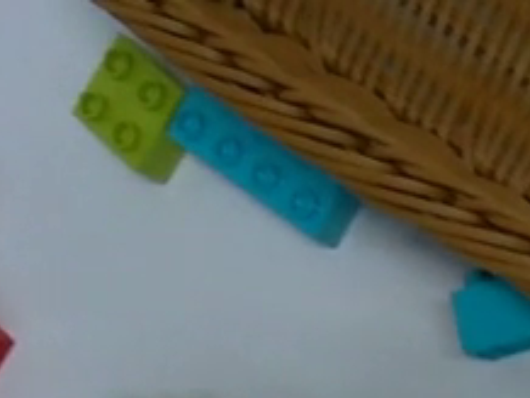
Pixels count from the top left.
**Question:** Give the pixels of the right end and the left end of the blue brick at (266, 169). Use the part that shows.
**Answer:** (347, 226) and (178, 107)

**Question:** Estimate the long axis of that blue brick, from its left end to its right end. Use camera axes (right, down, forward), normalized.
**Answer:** (0.73, 0.48, -0.48)

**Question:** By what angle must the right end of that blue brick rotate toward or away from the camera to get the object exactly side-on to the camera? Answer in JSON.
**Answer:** {"turn": "away", "degrees": 30}

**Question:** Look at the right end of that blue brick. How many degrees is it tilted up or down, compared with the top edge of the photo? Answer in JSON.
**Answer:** {"direction": "down", "degrees": 35}

